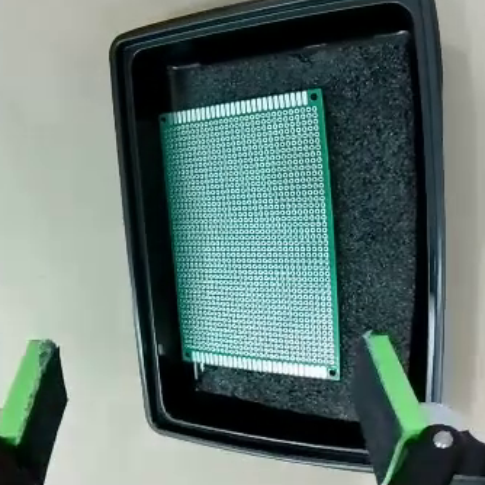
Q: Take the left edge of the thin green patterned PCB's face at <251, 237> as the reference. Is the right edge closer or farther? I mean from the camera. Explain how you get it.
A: Normal (right, down, forward): x=-0.42, y=0.16, z=-0.89
Result: Closer.
